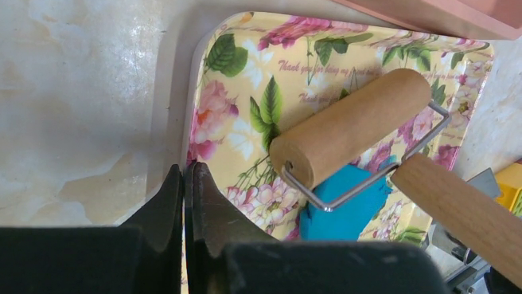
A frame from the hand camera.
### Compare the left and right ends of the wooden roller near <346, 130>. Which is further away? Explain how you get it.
Ends: right <425, 80>; left <278, 173>
Axis, left to right (right, down, forward): [0.74, -0.43, 0.51]
Result: right

